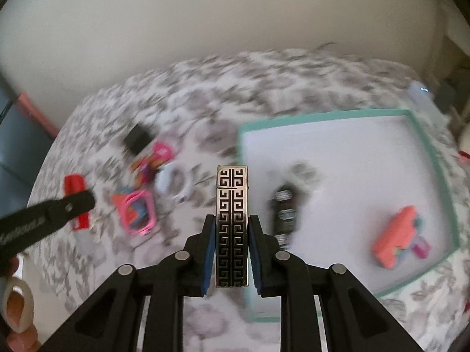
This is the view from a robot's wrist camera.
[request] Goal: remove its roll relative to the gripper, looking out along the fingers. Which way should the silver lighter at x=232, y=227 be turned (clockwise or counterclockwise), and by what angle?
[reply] turn it 1° counterclockwise
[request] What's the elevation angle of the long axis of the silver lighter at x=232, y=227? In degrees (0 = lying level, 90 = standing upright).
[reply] 10°
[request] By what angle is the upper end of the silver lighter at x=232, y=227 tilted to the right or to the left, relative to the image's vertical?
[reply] 1° to the right
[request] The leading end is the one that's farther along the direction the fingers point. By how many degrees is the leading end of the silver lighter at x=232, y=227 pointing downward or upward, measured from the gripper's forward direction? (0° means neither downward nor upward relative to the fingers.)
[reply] 56° upward
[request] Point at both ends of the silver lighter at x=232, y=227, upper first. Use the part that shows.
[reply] x=233, y=165 and x=231, y=287
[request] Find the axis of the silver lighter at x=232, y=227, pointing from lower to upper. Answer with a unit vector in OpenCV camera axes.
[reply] [0.01, -0.95, 0.30]
